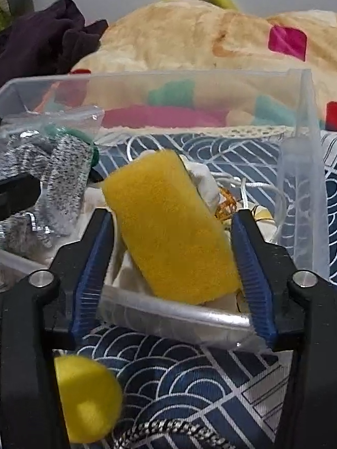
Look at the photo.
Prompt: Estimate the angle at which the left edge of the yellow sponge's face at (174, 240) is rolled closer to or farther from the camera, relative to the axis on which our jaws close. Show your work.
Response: Normal (right, down, forward): [-0.07, 0.14, -0.99]
Line between the fingertips: [1.00, 0.00, 0.00]
Result: Farther by 4 degrees

